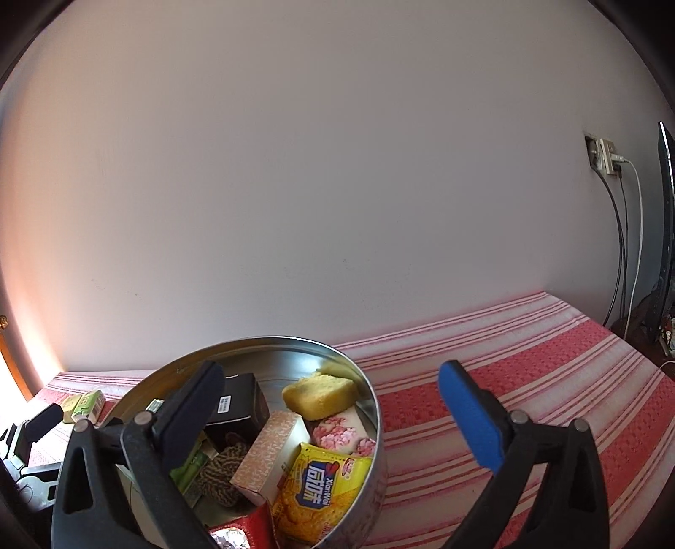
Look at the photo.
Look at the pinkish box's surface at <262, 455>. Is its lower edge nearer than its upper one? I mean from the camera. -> Yes
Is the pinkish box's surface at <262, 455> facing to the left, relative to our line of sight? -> Yes
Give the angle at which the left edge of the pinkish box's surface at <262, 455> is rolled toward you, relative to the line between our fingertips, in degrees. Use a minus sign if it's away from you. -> -10
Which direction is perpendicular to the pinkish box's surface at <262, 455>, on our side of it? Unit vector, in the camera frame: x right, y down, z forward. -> x=-0.17, y=-0.94, z=-0.31
